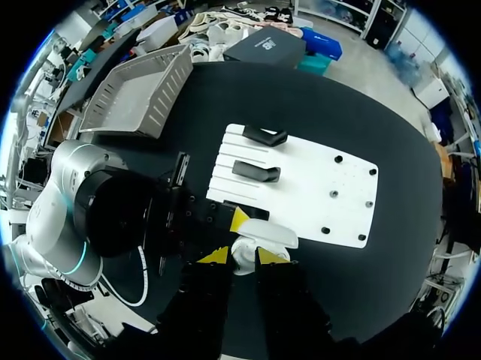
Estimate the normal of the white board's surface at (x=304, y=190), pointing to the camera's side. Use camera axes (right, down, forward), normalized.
x=-0.14, y=-0.15, z=-0.98
